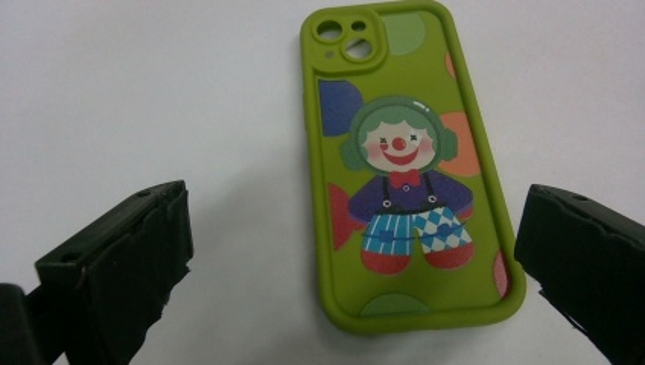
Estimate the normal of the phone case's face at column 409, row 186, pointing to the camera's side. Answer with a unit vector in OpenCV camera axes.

(-0.05, -0.34, -0.94)

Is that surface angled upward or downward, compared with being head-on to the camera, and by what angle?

upward by 19 degrees

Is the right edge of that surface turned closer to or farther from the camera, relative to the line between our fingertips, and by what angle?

closer to the camera by 3 degrees

